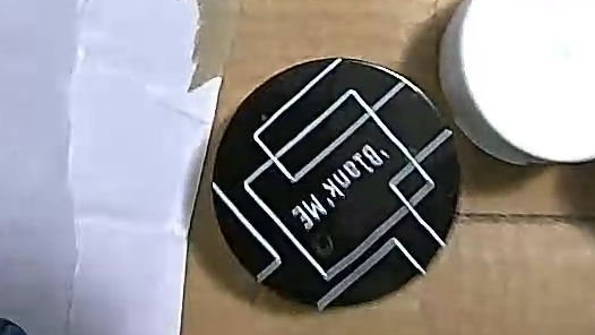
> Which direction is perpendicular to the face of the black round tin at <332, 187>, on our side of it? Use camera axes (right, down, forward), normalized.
(0.06, 0.01, -1.00)
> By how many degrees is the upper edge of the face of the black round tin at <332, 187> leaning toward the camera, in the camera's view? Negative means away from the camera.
2
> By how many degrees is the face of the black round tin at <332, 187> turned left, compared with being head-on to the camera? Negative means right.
-7
